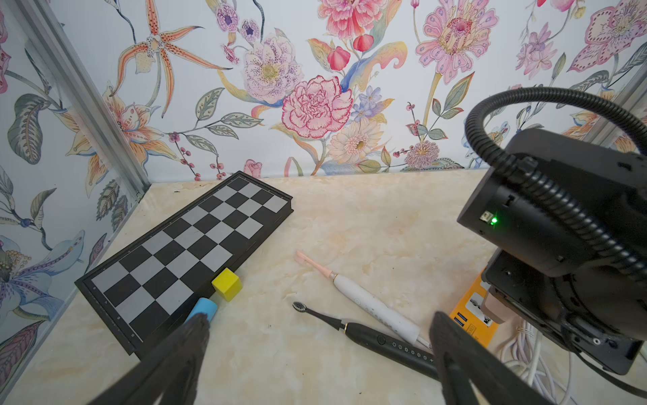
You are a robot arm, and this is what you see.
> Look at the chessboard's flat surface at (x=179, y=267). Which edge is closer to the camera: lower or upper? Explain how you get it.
Normal (right, down, forward): (0.03, -0.73, -0.68)
Result: Lower
